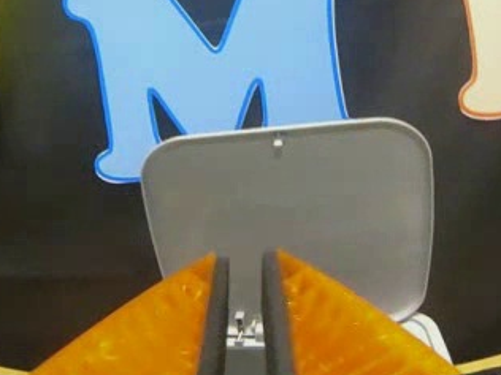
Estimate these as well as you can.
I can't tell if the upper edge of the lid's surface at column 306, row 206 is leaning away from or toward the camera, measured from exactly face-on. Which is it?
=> toward
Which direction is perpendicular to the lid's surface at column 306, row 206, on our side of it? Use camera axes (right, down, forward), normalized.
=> x=-0.07, y=0.33, z=-0.94
